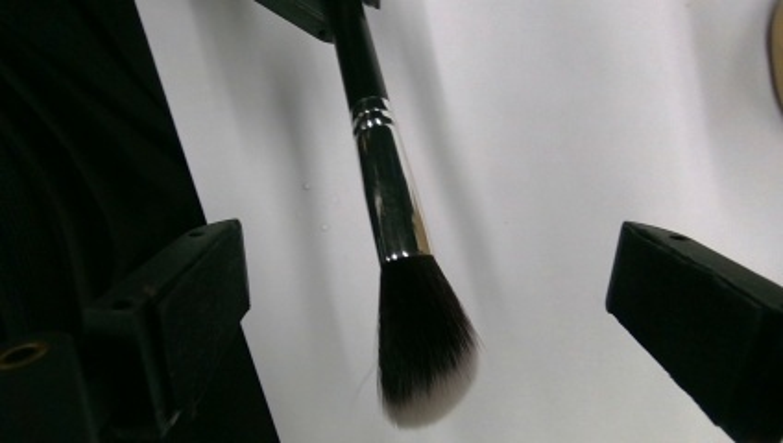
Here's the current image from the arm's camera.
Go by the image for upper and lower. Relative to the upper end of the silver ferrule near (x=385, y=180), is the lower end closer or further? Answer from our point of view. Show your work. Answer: Ends: lower (x=403, y=259); upper (x=368, y=98)
Axis, upper to lower (right, down, forward): [0.19, 0.90, -0.39]
Result: closer
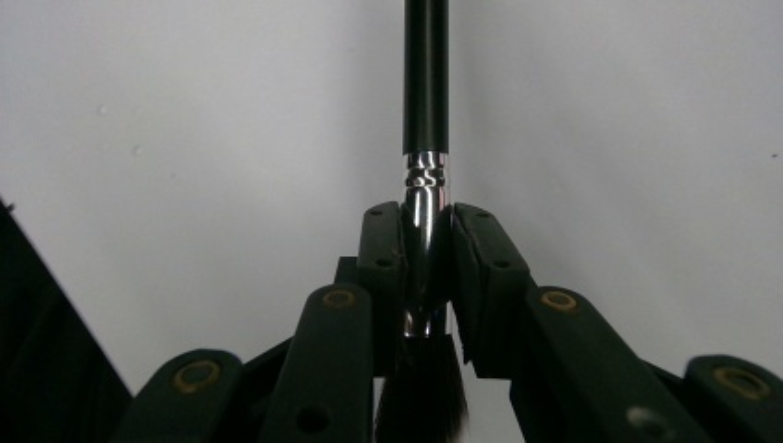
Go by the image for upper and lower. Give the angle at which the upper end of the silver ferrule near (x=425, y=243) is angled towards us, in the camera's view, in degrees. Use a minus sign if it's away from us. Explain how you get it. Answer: Ends: upper (x=426, y=152); lower (x=424, y=337)
Axis, lower to upper (right, down, forward): [0.02, -1.00, 0.07]
Result: -1
